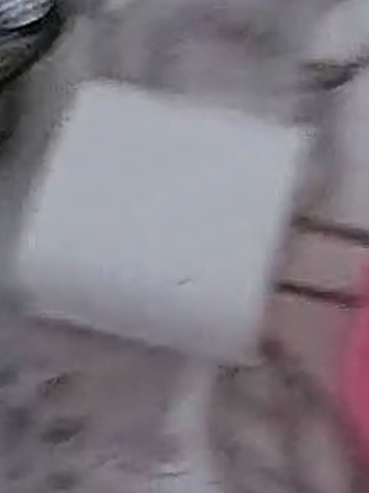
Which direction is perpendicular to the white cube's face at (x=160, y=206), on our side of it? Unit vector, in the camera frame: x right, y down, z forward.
(-0.04, -0.40, -0.91)
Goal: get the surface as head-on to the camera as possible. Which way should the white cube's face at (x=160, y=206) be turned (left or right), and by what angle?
turn it 4° right
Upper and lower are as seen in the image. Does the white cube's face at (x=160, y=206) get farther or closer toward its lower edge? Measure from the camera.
closer
